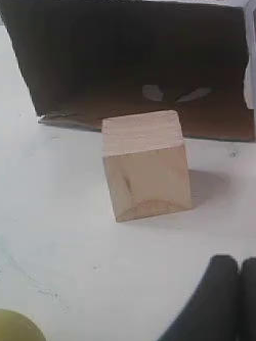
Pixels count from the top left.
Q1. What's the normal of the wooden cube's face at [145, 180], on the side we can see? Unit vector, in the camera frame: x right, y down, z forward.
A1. [0.02, 0.54, -0.84]

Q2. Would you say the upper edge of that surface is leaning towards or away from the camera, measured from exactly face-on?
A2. Towards

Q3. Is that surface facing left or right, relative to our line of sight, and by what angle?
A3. 4° right

